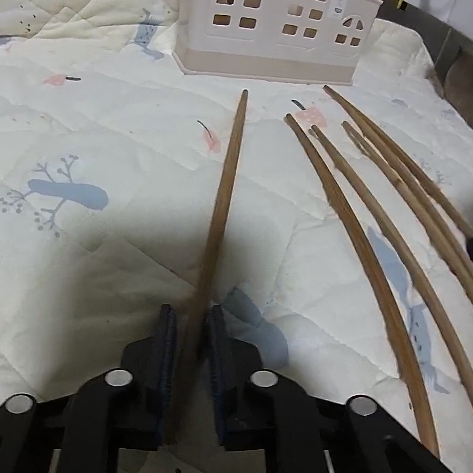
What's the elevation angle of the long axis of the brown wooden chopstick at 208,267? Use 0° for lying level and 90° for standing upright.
0°
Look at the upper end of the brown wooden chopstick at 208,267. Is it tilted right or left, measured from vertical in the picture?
right
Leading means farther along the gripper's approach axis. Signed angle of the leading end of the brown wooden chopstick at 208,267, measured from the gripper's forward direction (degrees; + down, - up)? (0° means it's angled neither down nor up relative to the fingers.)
-37
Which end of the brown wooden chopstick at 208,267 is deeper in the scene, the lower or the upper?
the upper end
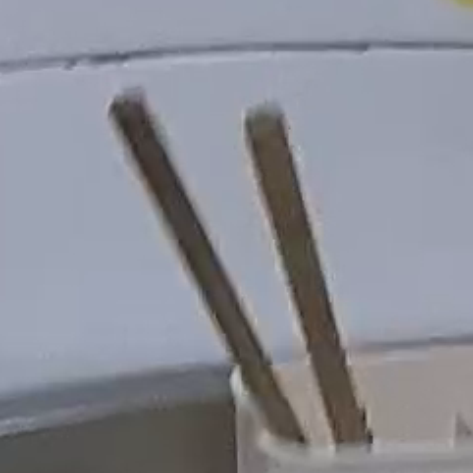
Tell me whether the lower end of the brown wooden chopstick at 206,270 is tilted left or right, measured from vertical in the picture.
right
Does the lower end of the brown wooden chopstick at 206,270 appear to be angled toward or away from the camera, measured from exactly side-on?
away from the camera
